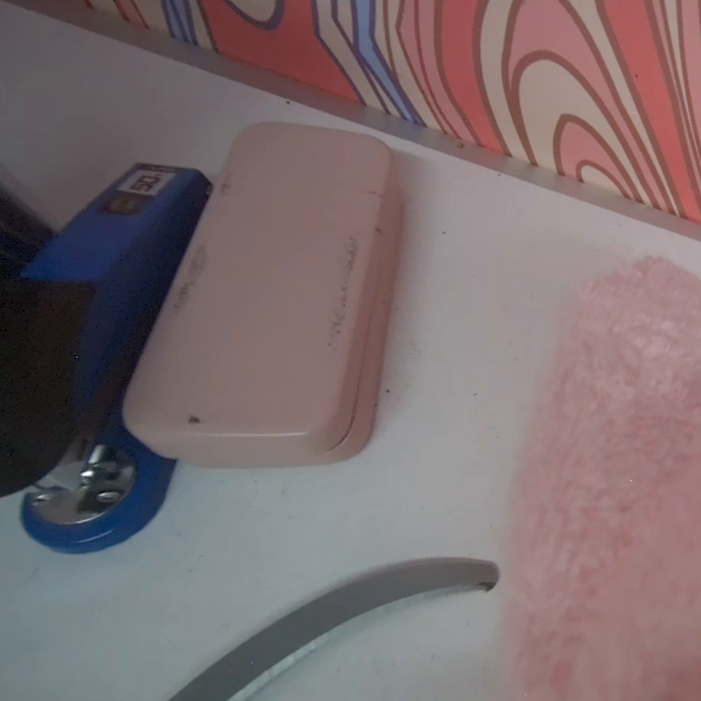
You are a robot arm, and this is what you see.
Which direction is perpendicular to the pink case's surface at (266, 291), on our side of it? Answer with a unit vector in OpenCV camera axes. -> (-0.26, -0.57, -0.78)
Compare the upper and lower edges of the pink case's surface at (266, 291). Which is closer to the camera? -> lower
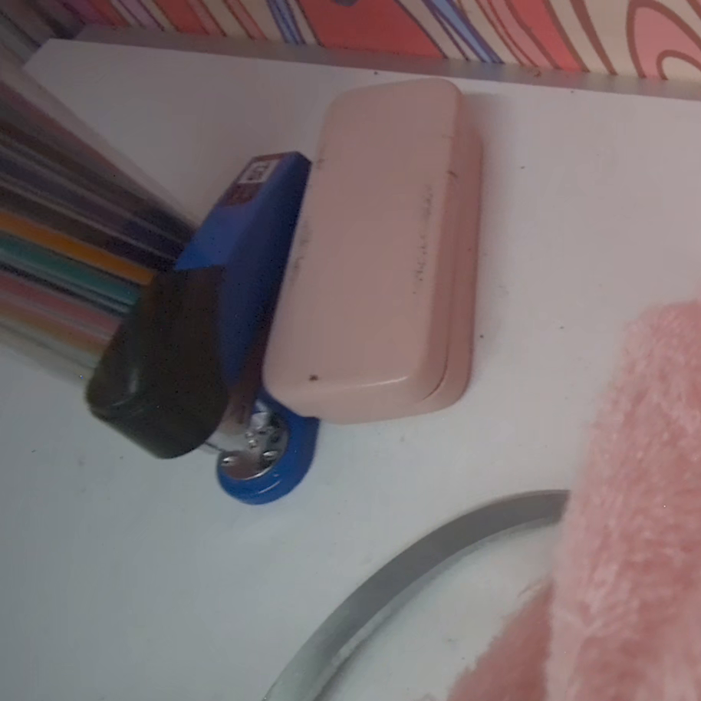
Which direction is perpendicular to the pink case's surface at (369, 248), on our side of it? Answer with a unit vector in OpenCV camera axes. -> (-0.55, -0.50, -0.68)
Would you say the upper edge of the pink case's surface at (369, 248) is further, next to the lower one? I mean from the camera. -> yes
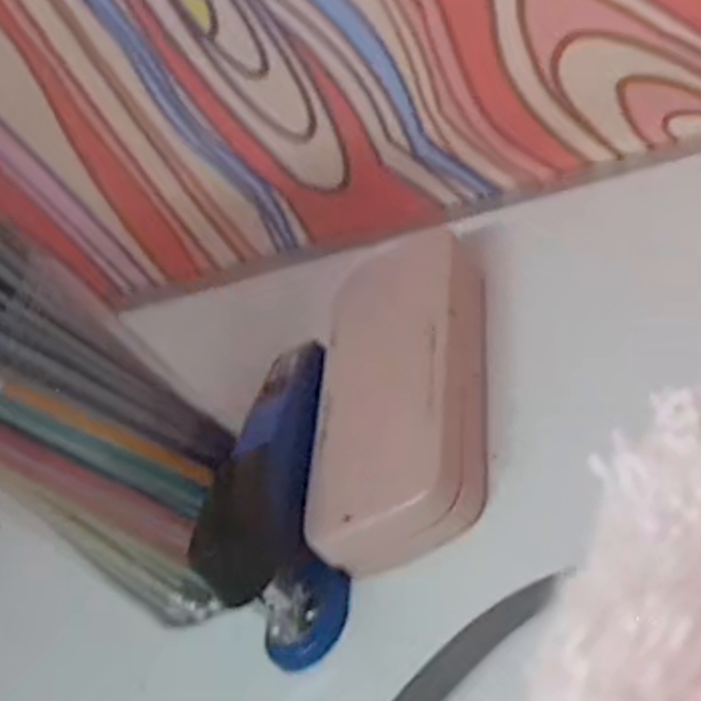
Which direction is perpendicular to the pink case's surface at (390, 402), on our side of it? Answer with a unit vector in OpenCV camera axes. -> (-0.59, -0.63, -0.50)
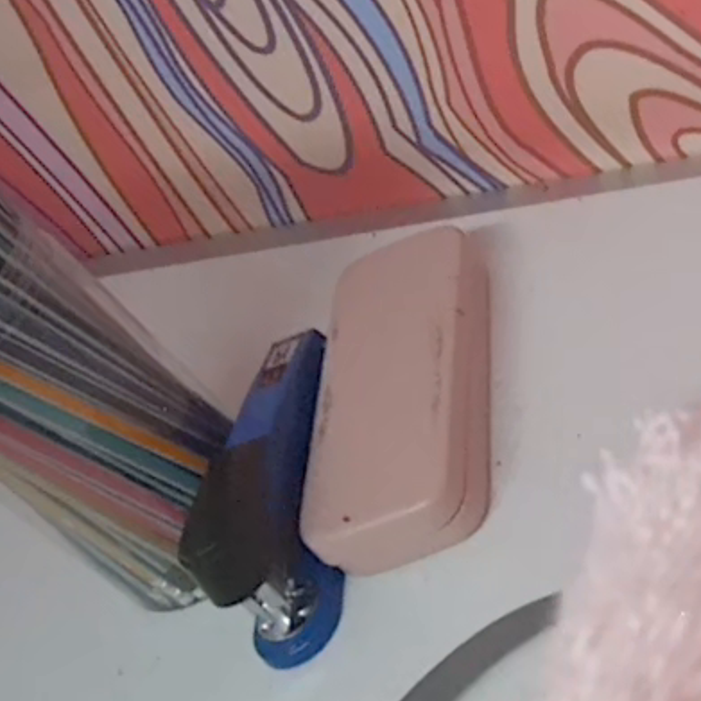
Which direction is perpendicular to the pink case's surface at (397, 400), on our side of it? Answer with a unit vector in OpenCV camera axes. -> (-0.54, -0.64, -0.55)
